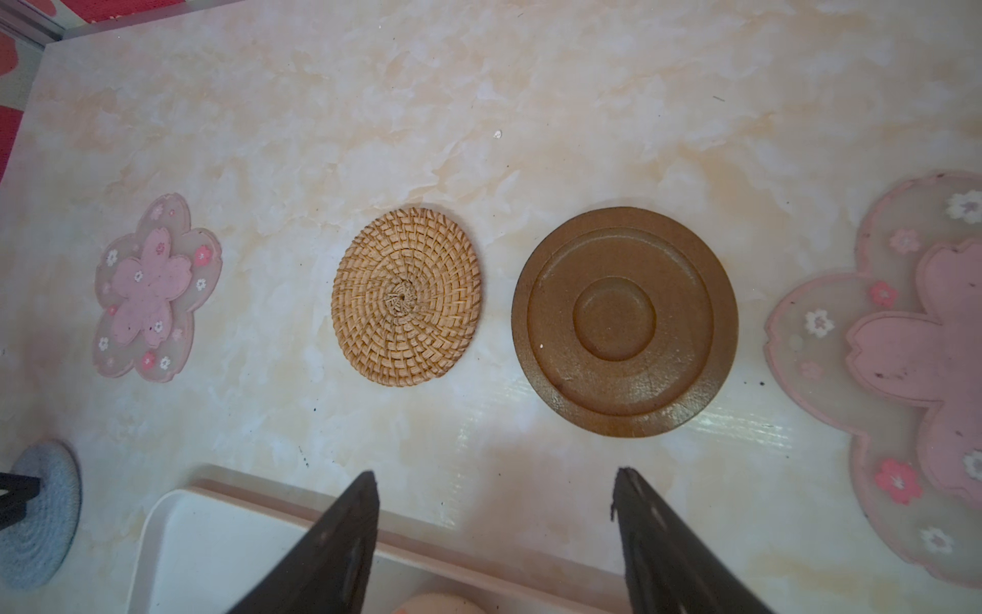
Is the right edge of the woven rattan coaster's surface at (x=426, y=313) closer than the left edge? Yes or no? yes
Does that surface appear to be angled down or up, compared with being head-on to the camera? up
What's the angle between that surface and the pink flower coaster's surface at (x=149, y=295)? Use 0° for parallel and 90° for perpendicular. 1 deg
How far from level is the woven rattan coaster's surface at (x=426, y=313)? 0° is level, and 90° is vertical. 1 deg
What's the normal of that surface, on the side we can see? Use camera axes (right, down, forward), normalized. x=-0.28, y=-0.14, z=-0.95
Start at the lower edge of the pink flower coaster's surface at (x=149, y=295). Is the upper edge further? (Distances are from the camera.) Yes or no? yes
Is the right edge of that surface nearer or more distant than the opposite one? nearer
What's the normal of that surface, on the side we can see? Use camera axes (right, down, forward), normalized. x=-0.28, y=-0.16, z=-0.95
